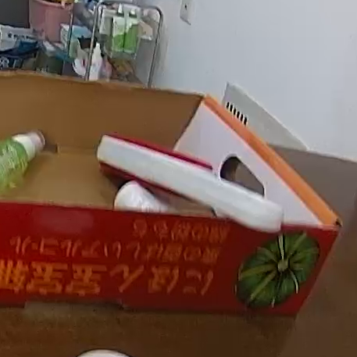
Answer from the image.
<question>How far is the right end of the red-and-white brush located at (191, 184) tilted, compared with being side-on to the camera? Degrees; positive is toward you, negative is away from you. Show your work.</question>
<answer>Ends: right (282, 225); left (98, 145)
Axis, left to right (right, down, forward): x=0.49, y=0.20, z=-0.85
Result: 59</answer>
